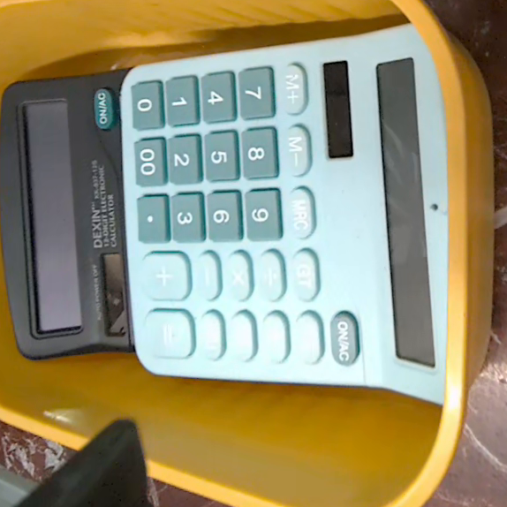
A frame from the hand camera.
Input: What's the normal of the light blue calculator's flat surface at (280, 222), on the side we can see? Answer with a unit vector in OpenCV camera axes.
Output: (-0.54, 0.17, -0.82)
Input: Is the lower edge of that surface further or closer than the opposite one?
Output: further
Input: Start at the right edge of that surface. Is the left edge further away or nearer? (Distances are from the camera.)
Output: further away
